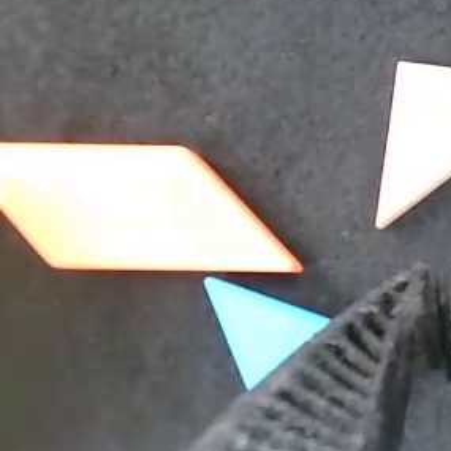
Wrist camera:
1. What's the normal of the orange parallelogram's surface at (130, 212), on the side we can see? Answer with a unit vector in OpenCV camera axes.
(-0.35, -0.06, -0.93)
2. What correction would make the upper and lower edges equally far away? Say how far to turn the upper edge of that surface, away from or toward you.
turn it toward me by 5 deg
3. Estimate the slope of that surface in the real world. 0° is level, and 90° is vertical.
1 deg
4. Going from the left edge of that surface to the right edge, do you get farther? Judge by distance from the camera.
no
